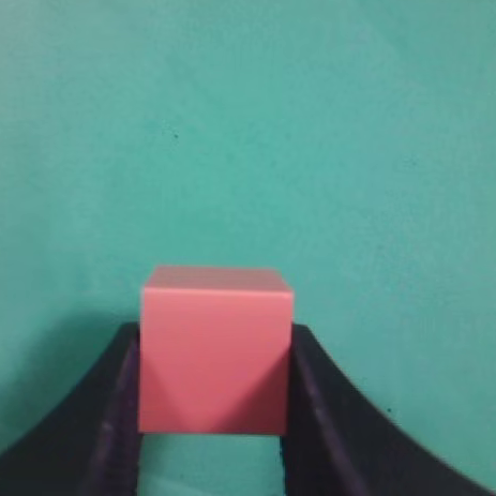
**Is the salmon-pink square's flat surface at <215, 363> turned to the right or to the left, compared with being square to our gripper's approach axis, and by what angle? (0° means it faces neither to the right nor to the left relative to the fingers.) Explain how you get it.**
Normal (right, down, forward): x=0.13, y=0.01, z=-0.99
Fingers: x=-0.08, y=-0.46, z=0.88
Result: 2° to the right

